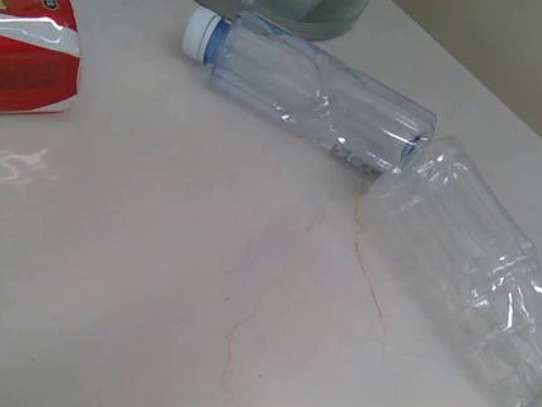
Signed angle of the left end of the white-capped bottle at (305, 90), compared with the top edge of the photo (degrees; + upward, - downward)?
31
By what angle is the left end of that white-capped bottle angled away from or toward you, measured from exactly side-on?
away by 4 deg
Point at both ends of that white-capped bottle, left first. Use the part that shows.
(189, 21) and (417, 157)
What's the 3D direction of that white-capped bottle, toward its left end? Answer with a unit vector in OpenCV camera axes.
[-0.86, -0.51, 0.01]
